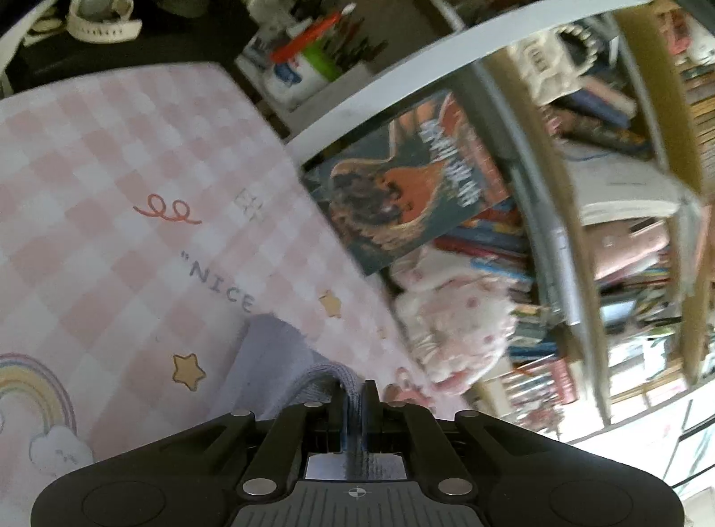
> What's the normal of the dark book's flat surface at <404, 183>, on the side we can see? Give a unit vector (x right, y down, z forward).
x=-0.10, y=0.25, z=-0.96
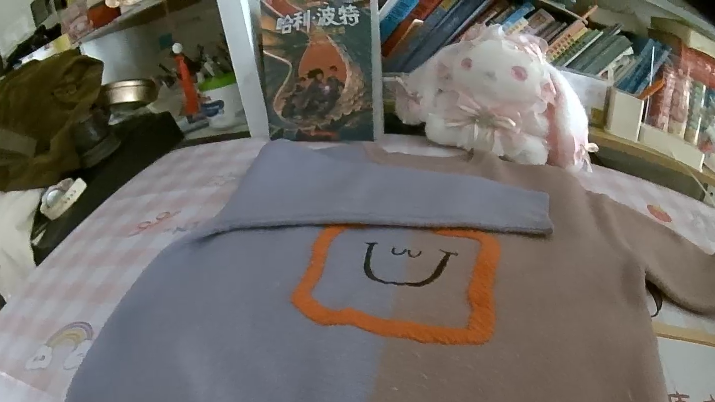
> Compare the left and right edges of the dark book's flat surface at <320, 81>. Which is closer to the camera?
The right edge.
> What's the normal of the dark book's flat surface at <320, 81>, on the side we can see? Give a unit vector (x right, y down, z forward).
x=-0.42, y=0.27, z=-0.87
